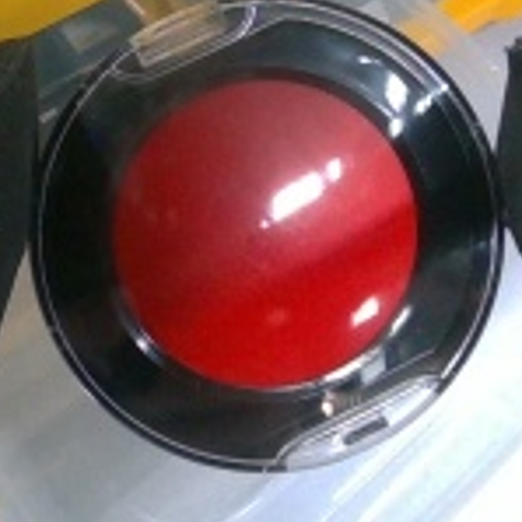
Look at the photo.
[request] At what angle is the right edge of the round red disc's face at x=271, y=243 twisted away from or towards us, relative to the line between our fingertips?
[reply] 4 degrees away from us
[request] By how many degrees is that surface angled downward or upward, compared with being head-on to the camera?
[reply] 1 degree upward
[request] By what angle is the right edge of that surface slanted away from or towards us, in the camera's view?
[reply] 8 degrees away from us
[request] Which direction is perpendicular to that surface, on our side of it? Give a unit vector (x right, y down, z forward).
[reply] [0.12, 0.00, -0.99]
